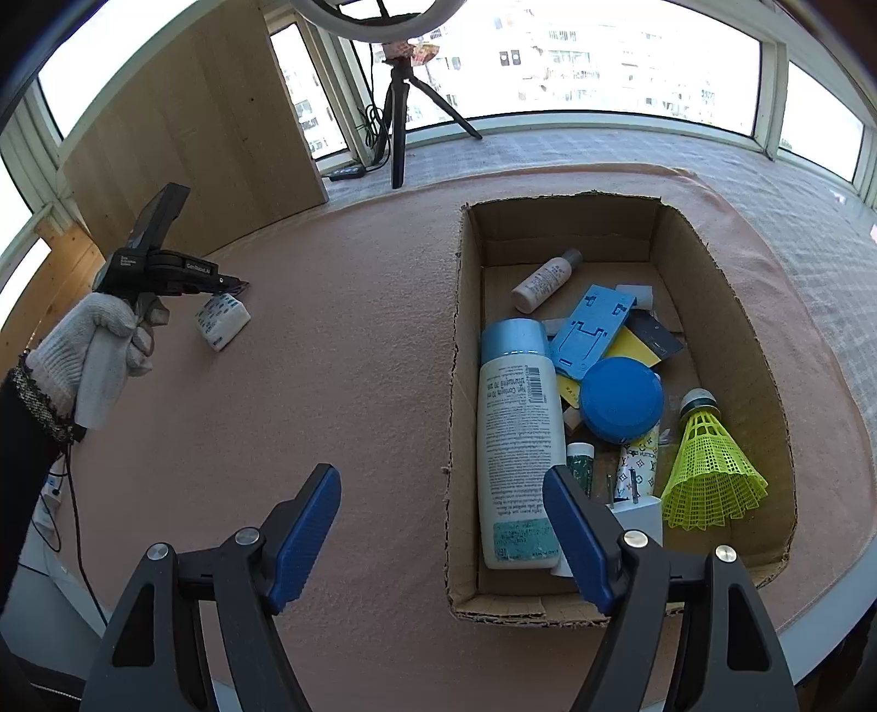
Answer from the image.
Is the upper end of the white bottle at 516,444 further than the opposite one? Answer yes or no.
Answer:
Yes
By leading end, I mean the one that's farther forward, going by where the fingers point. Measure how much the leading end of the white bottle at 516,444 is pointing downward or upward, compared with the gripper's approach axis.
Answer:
Up by 47 deg
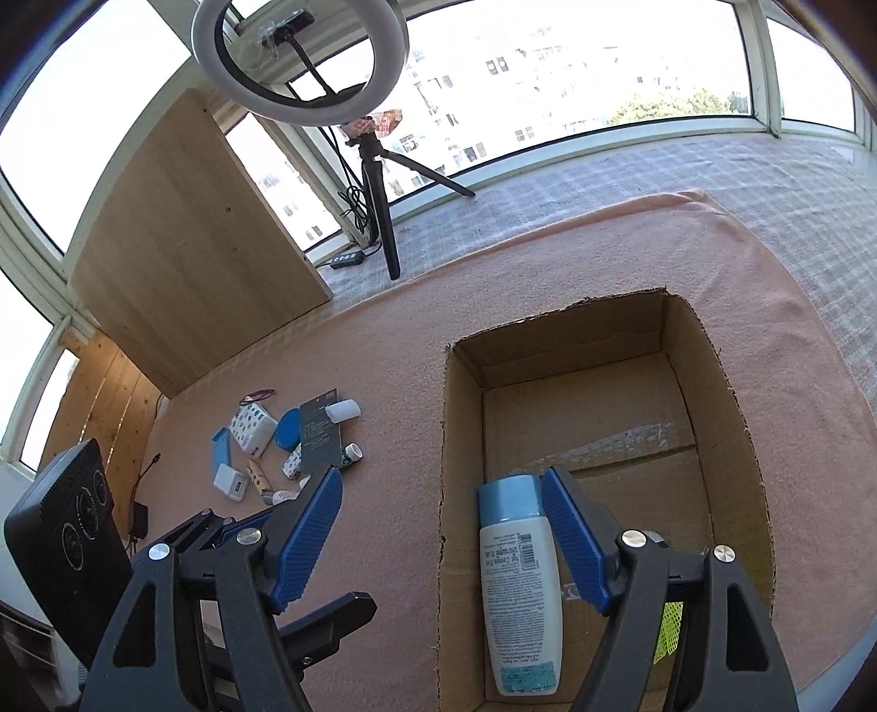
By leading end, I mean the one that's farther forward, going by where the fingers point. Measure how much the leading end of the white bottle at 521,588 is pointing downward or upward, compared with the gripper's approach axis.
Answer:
Up by 41 deg
